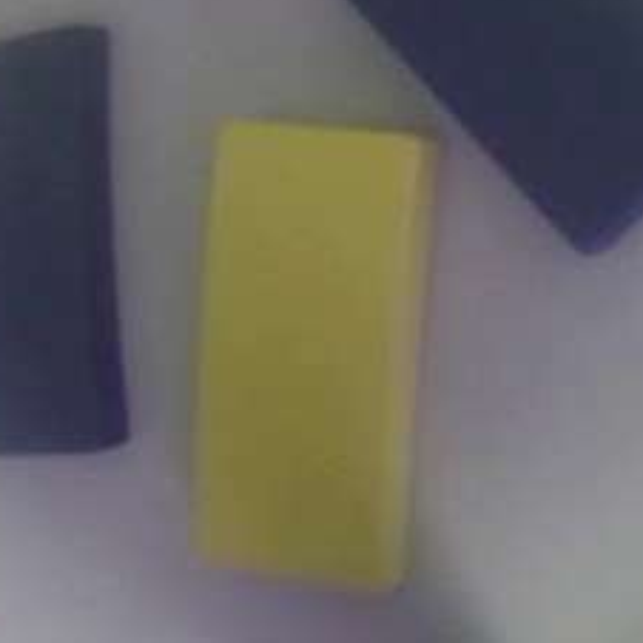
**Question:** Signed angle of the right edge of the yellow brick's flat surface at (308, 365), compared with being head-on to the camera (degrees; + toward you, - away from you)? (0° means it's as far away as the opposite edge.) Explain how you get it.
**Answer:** Normal (right, down, forward): [-0.47, 0.13, -0.87]
Result: 29

